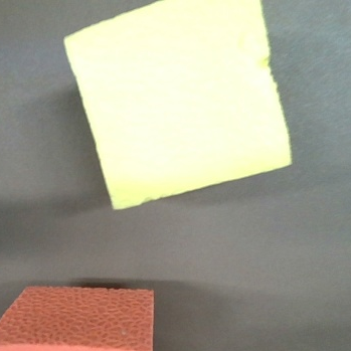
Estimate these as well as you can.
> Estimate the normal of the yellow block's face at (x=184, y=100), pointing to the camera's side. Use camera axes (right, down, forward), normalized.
(0.03, 0.07, -1.00)
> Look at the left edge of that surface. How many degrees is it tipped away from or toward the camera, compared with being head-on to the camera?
3 deg toward.
